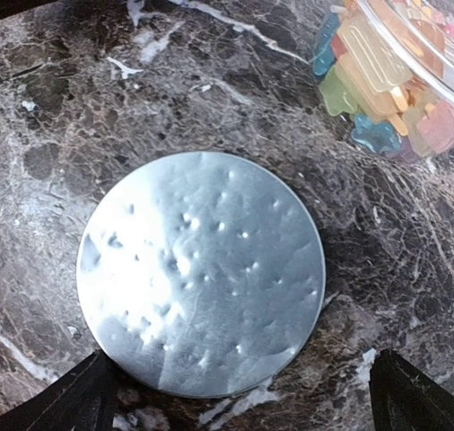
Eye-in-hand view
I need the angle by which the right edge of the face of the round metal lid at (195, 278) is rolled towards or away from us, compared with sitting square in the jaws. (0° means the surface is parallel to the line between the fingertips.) away from us by 7°
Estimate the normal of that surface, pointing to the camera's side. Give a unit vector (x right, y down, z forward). [0.07, -0.13, -0.99]
